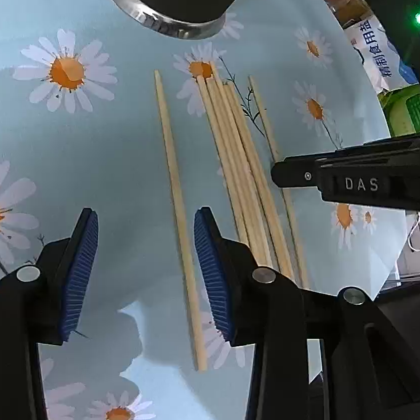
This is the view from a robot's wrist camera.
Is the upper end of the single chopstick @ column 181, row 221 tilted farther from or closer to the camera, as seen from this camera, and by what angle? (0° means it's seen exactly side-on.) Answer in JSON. {"direction": "farther", "degrees": 4}
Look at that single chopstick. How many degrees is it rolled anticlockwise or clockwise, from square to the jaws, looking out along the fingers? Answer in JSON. {"direction": "anticlockwise", "degrees": 9}
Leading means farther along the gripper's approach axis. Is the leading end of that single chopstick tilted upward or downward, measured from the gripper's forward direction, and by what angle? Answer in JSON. {"direction": "up", "degrees": 55}
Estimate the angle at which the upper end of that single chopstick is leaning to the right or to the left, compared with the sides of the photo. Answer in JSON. {"direction": "left", "degrees": 9}
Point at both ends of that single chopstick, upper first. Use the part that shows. column 156, row 70 and column 201, row 370
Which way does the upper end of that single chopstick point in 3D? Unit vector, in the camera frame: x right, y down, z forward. [-0.17, -0.98, 0.08]
